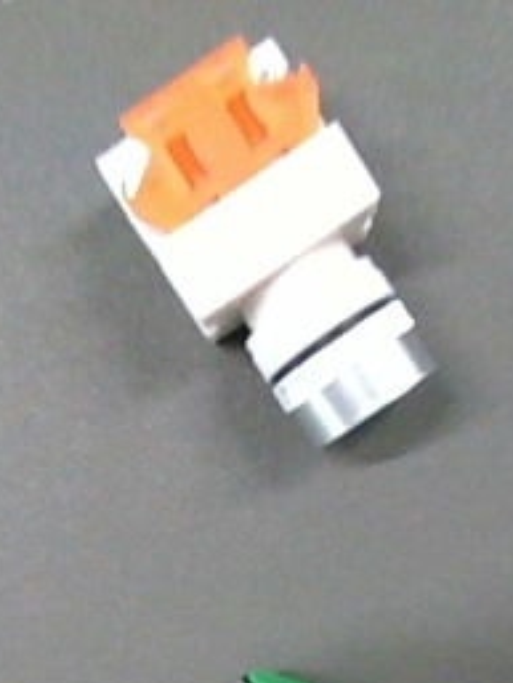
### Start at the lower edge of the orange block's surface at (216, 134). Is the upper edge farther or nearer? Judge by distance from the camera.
farther

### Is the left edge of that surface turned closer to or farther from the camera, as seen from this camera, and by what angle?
6 degrees farther

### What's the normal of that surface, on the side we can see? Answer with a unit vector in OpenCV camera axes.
(-0.06, -0.21, -0.98)

